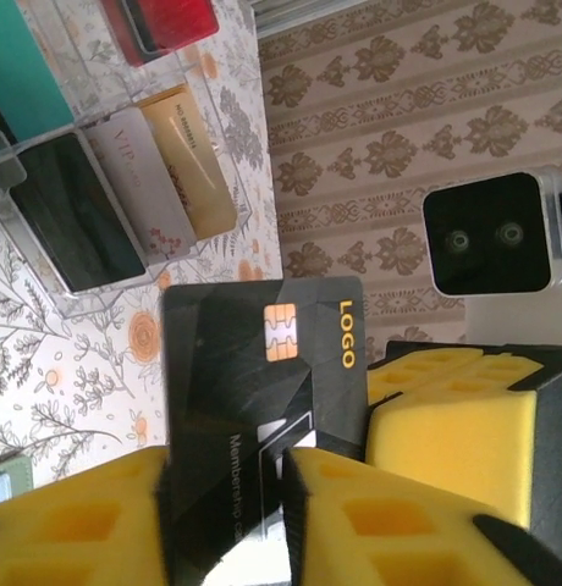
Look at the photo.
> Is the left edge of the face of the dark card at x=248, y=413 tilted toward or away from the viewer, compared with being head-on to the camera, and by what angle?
toward by 41°
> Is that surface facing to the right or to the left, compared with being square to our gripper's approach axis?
right
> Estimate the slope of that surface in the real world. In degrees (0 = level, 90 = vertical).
28°
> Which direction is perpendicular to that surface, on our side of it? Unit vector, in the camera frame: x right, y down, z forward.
[0.69, 0.00, -0.72]
